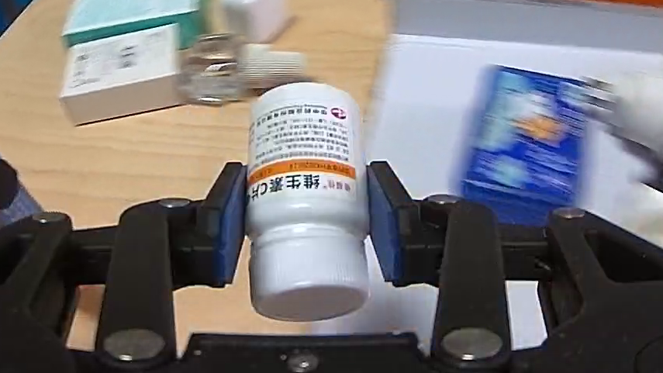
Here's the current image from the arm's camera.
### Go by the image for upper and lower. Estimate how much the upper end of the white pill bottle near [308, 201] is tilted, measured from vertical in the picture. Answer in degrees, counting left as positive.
2

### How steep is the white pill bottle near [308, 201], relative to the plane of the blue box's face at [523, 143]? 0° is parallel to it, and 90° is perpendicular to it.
17 deg

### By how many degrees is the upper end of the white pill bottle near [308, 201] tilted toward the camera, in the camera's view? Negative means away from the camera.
-21

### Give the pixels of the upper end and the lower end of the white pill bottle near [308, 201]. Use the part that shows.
[303, 81] and [312, 321]

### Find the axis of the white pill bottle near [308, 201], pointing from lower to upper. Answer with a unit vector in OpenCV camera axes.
[-0.06, -0.93, 0.36]

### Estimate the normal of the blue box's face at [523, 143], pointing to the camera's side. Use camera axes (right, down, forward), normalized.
[-0.08, -0.61, -0.79]

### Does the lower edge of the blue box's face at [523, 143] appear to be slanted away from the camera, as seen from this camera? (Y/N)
N

